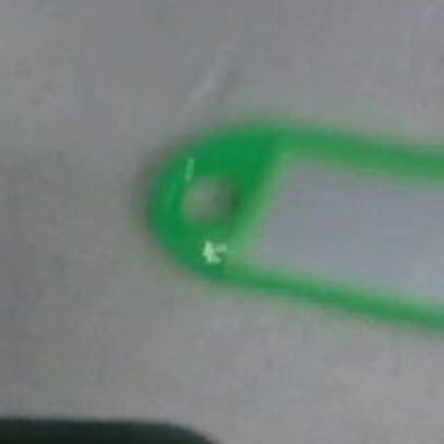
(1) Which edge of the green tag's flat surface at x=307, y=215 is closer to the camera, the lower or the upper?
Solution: the upper edge
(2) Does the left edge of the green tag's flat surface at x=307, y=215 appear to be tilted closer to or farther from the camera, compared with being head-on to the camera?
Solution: closer to the camera
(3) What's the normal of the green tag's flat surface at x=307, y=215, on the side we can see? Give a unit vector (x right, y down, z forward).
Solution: x=0.21, y=0.43, z=-0.88
